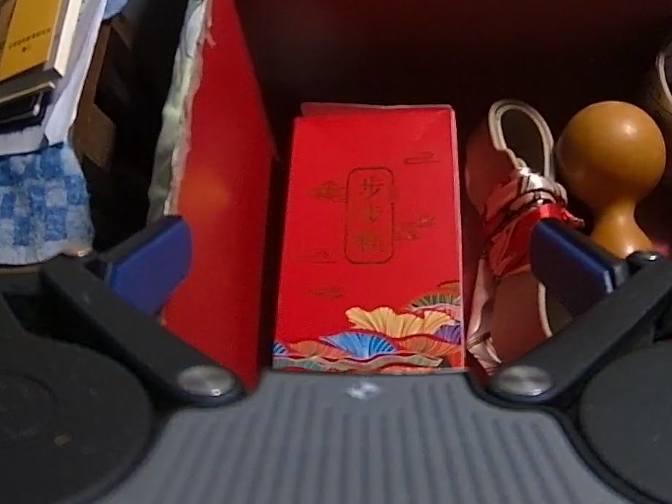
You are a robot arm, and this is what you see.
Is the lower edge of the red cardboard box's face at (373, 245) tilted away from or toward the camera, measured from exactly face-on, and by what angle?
16° toward the camera
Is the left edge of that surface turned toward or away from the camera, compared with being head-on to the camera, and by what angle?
7° away from the camera
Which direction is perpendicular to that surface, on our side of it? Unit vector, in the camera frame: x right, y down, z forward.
(-0.18, -0.26, -0.95)
